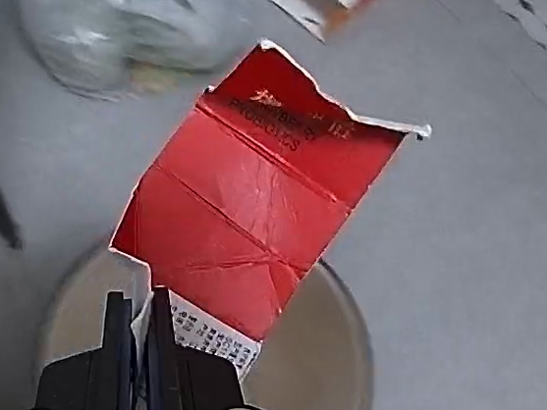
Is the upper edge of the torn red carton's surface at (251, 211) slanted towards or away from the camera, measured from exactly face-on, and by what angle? Away by 4 deg
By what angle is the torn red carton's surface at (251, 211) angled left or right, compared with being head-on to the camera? Right by 3 deg
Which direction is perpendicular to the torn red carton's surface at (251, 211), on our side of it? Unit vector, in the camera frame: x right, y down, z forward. [0.08, -0.09, -0.99]
